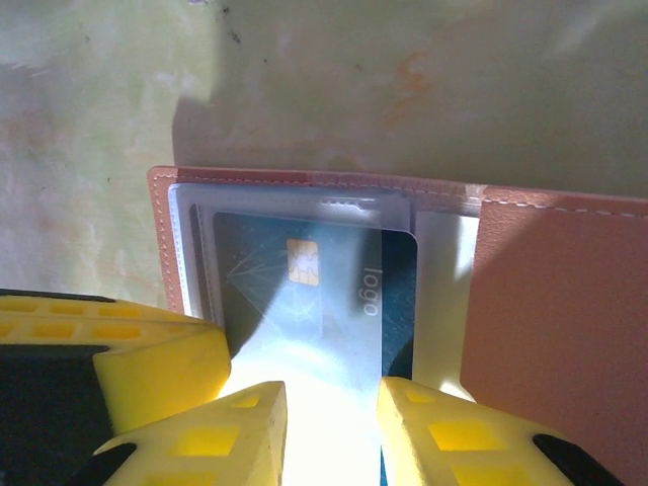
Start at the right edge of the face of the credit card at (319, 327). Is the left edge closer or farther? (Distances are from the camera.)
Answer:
farther
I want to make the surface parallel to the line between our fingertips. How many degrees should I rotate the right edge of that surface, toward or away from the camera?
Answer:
turn it away from the camera by 30°
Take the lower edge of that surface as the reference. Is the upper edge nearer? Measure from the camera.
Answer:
yes
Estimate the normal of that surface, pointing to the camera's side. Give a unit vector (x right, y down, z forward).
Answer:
[-0.51, 0.25, -0.82]
